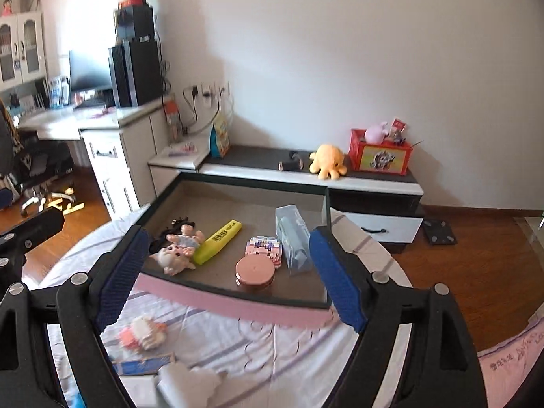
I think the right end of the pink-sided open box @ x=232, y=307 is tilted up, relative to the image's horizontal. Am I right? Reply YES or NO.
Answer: NO
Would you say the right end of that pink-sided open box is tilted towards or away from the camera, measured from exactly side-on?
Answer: towards
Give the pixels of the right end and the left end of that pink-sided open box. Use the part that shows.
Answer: x=331, y=319 and x=136, y=279
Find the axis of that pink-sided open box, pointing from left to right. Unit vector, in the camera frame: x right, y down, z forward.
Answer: (0.99, 0.10, -0.09)
